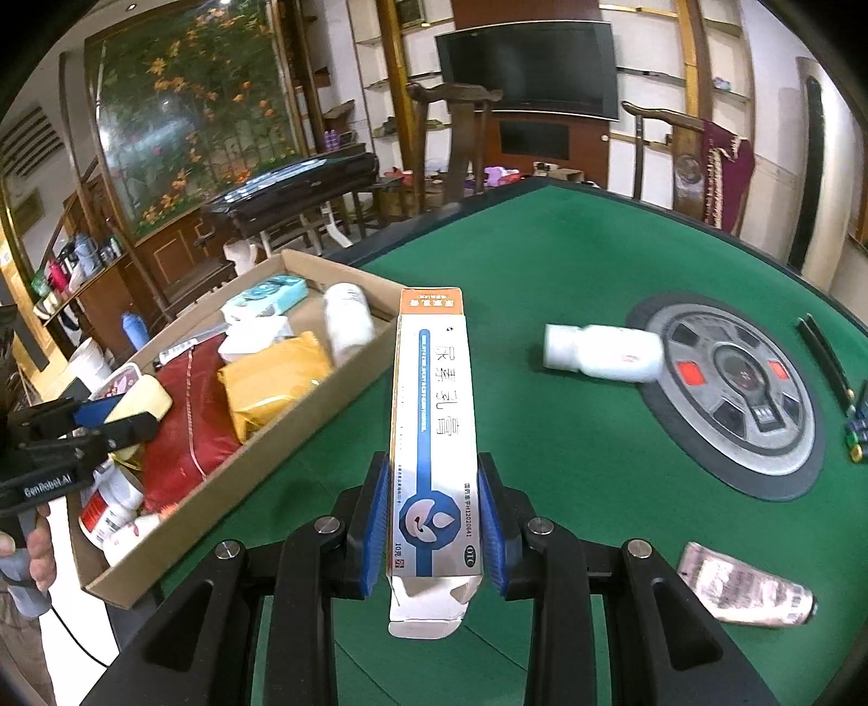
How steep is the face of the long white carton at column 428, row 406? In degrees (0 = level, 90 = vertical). 12 degrees.
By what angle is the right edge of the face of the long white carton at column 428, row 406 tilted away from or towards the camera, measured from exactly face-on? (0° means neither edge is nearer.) 0 degrees.
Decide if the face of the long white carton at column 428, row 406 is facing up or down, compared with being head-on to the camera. Up.
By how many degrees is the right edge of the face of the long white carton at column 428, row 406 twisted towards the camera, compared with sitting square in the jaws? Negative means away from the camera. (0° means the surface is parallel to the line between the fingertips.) 0
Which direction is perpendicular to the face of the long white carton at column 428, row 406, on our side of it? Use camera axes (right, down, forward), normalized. [0.01, -0.63, -0.78]
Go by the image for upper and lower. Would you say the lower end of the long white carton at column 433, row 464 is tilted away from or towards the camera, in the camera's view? Towards.
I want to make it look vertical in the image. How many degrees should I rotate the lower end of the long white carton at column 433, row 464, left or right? Turn it 1 degree left.
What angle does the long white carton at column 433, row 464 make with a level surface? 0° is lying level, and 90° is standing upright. 12 degrees.
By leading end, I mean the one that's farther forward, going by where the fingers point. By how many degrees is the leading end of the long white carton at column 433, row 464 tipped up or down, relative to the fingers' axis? 42 degrees up.
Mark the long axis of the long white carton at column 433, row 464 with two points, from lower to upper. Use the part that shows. column 436, row 638 and column 429, row 288
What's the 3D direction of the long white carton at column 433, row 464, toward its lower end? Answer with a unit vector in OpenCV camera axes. [0.02, 0.80, -0.60]
